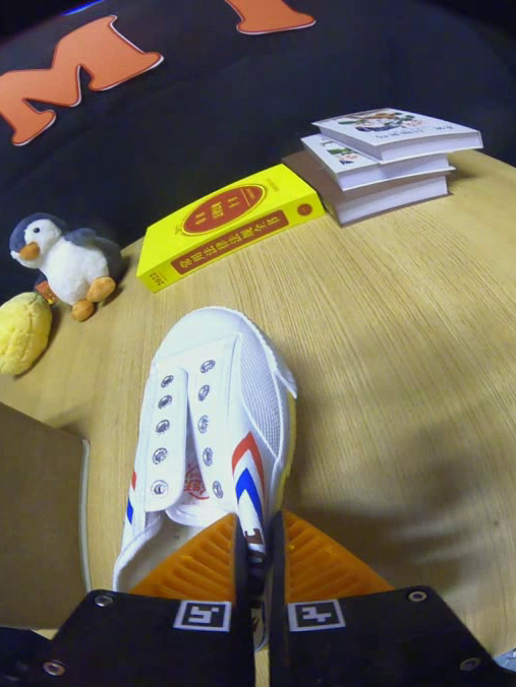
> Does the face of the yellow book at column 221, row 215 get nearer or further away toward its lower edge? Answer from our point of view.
nearer
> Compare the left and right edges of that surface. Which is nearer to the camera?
right
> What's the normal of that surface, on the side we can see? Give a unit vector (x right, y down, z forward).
(-0.42, -0.54, -0.73)
